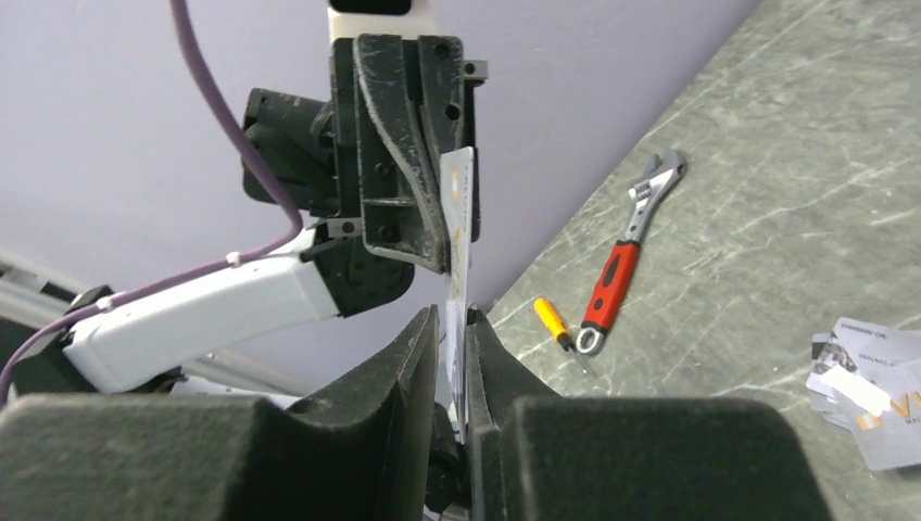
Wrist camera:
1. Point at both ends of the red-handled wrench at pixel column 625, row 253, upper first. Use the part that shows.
column 667, row 148 and column 584, row 354
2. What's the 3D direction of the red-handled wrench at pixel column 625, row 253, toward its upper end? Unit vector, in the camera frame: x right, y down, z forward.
(0.43, -0.88, 0.19)
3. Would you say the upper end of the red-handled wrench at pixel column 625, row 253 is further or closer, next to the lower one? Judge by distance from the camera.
further
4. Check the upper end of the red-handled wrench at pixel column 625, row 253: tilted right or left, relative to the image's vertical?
right
